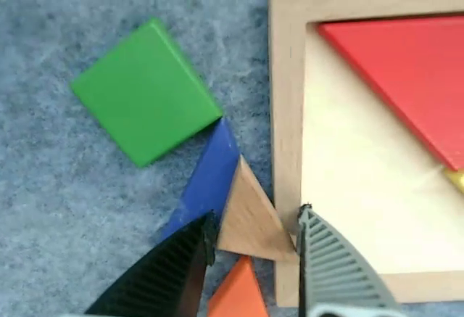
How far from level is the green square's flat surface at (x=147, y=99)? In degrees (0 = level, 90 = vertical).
1°
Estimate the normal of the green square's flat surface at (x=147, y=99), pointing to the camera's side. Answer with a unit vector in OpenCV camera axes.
x=0.00, y=0.38, z=-0.93
